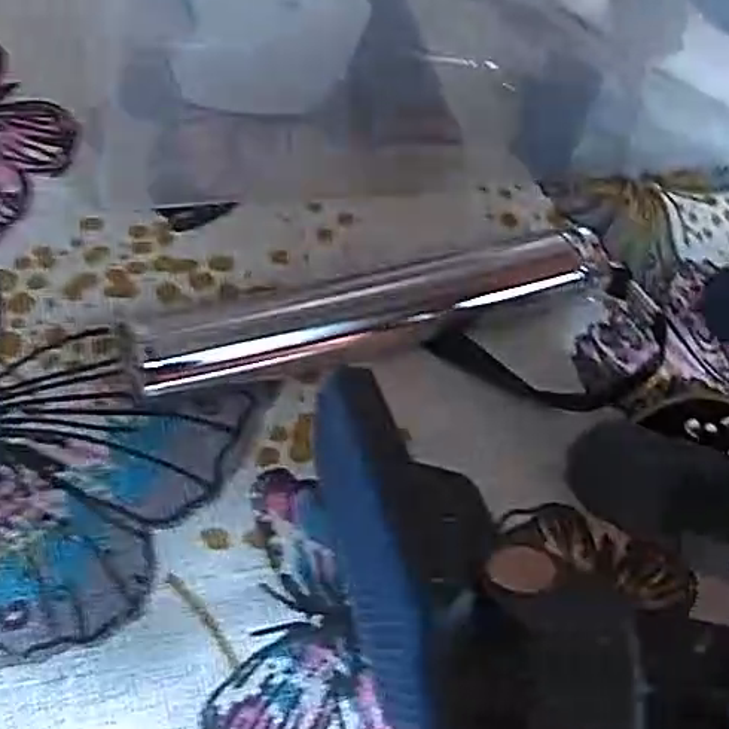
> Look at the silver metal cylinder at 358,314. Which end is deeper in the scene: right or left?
Right
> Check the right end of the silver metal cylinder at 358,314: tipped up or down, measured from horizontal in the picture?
Up
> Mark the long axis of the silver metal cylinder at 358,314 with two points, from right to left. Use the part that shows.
588,248 and 125,370
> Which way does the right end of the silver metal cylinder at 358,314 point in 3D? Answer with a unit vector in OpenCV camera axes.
[0.85, -0.24, 0.48]
